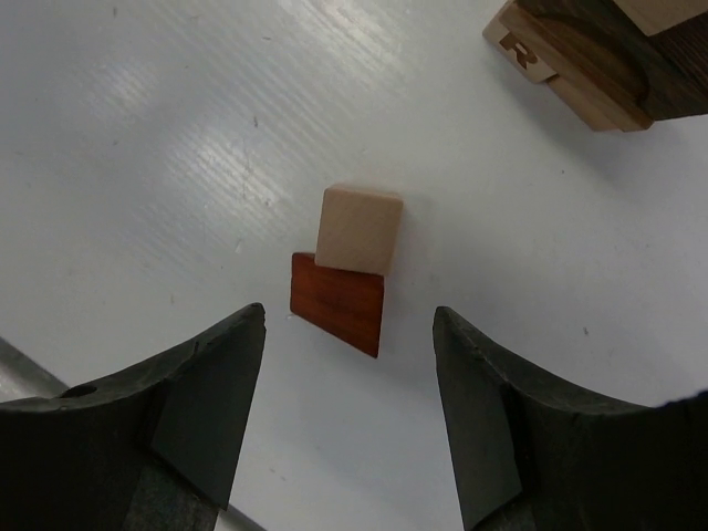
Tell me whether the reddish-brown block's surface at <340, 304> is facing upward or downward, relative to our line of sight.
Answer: down
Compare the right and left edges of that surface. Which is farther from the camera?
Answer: left
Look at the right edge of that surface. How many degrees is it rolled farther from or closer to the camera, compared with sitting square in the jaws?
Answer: closer by 45°
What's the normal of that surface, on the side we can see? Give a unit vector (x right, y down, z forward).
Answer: [-0.73, 0.11, -0.68]
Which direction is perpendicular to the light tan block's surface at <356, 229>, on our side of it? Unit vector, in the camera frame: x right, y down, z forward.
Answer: [-0.03, 0.20, -0.98]
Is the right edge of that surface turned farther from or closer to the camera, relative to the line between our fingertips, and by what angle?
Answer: 0°
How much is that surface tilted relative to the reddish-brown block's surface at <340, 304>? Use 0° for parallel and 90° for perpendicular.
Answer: 45°
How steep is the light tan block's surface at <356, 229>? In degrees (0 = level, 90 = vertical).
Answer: 3°
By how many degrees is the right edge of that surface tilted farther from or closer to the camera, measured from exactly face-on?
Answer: closer by 1°
